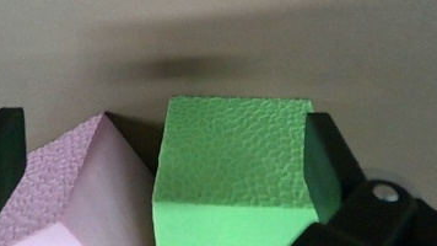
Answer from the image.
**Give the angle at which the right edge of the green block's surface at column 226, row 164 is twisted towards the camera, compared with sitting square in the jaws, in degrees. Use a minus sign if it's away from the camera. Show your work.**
Normal (right, down, forward): (-0.05, -0.81, -0.59)
Line between the fingertips: (1.00, -0.02, 0.04)
Result: 3

